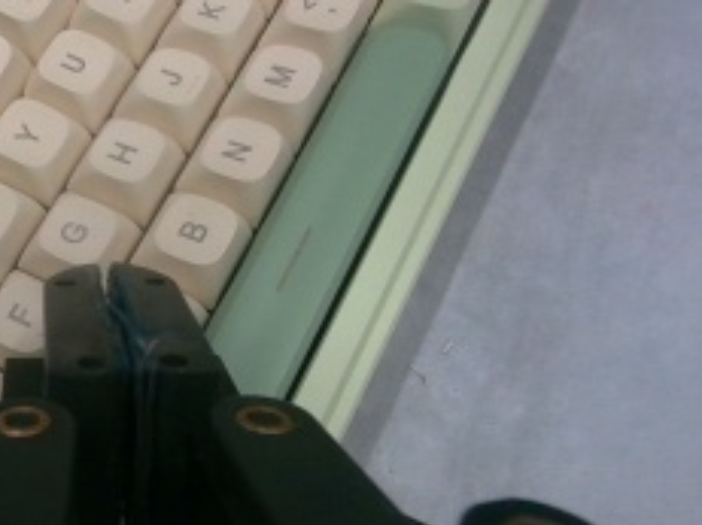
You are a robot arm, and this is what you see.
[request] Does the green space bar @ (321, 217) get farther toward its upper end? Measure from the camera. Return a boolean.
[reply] true
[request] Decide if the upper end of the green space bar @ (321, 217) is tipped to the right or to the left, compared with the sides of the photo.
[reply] right
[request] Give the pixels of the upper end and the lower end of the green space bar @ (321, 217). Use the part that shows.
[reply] (426, 16) and (234, 383)
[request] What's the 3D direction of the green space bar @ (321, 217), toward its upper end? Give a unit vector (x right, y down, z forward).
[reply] [0.35, -0.79, 0.50]
